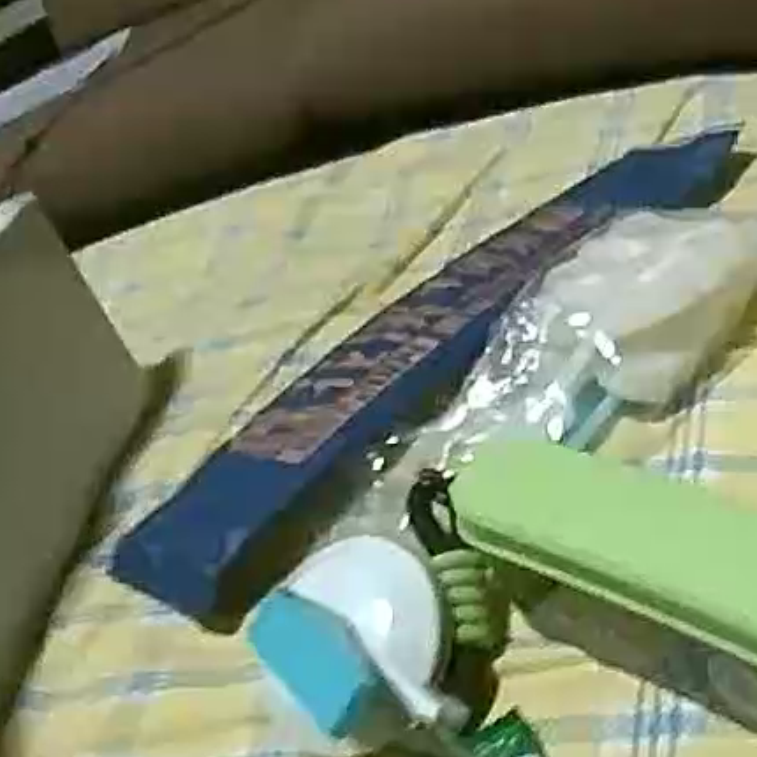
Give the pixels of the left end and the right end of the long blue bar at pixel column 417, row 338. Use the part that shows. column 140, row 599 and column 725, row 116
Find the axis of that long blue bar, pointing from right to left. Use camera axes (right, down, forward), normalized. x=-0.62, y=0.56, z=-0.54
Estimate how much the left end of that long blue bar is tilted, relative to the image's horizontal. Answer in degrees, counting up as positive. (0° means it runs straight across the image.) -40
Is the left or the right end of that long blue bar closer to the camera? The left end
